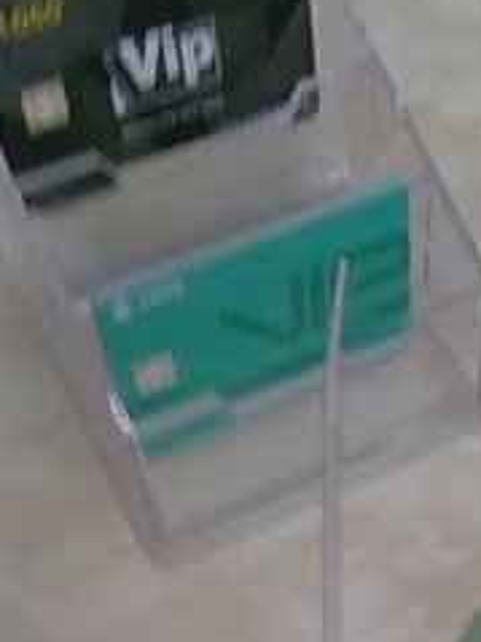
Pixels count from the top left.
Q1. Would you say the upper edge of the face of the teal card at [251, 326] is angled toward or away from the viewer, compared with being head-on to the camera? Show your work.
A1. Normal (right, down, forward): (0.41, 0.51, -0.76)
Result: toward the viewer

